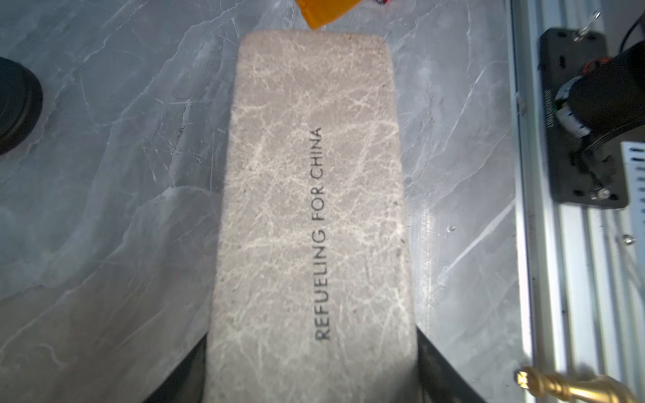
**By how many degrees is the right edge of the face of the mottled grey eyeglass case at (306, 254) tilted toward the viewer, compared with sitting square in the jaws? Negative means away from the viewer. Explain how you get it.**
Normal (right, down, forward): x=0.09, y=-0.29, z=-0.95
Line between the fingertips: x=1.00, y=0.00, z=0.03
Result: -4

